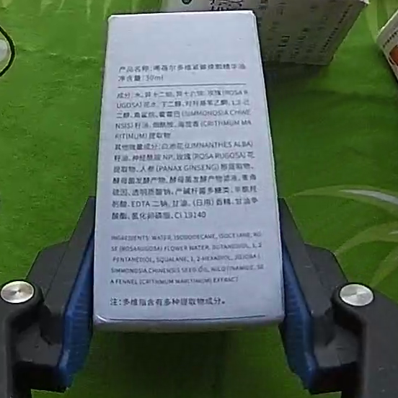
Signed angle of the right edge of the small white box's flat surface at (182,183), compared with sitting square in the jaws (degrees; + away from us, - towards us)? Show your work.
Normal (right, down, forward): x=0.05, y=-0.27, z=-0.96
Line between the fingertips: x=1.00, y=0.00, z=0.05
Result: 0
